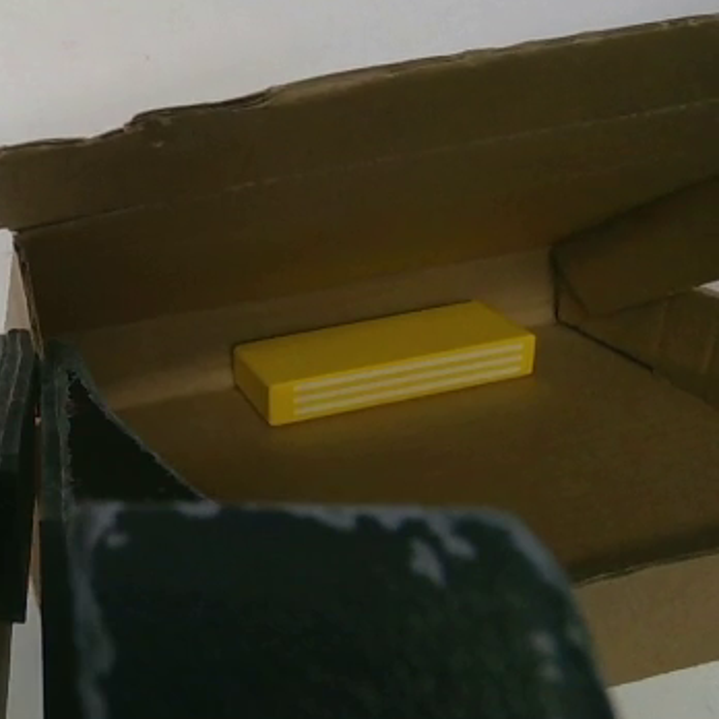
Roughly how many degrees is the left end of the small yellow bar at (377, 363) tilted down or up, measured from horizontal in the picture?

down by 12 degrees

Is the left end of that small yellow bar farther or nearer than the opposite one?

nearer

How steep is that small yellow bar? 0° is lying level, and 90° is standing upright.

2 degrees

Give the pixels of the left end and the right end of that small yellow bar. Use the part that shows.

(237, 392) and (533, 331)

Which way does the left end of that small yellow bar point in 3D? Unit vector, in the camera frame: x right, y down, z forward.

(-0.90, 0.21, -0.38)

